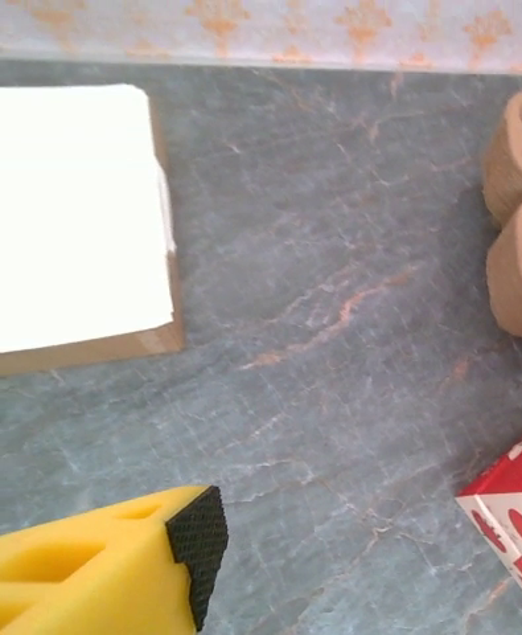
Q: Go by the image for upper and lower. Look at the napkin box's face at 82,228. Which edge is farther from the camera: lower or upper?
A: Upper.
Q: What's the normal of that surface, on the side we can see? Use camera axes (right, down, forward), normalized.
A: [-0.03, -0.34, -0.94]
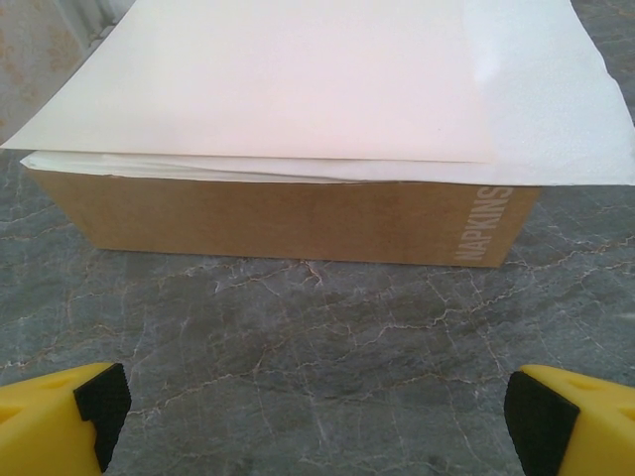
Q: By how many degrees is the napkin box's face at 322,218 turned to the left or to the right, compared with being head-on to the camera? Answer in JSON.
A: {"direction": "left", "degrees": 8}
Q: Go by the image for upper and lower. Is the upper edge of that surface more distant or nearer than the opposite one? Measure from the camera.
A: Nearer.
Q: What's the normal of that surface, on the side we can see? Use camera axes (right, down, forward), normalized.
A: [-0.09, 0.82, -0.57]
